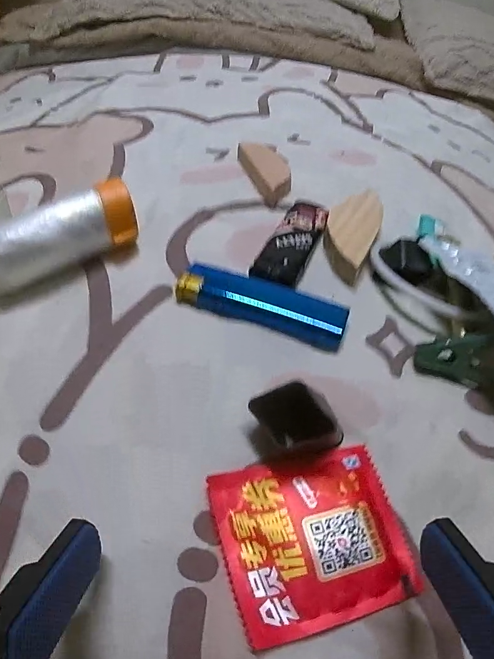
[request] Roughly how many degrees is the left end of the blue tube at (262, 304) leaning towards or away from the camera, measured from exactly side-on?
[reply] away from the camera by 10 degrees
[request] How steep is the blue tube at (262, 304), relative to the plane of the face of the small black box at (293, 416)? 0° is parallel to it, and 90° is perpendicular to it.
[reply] 11 degrees
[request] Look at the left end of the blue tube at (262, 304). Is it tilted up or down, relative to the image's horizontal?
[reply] up
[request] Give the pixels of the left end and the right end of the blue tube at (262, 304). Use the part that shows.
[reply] (177, 278) and (346, 334)
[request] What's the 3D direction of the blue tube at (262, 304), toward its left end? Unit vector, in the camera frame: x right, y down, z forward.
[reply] x=-0.93, y=-0.32, z=0.18
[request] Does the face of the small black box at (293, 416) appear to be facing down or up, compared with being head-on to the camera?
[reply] up
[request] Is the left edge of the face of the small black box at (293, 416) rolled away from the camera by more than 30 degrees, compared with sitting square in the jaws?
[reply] no
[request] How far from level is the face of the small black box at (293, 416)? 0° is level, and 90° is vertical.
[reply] 24 degrees
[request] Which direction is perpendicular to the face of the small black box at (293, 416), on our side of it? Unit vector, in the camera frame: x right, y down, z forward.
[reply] x=-0.24, y=-0.39, z=-0.89
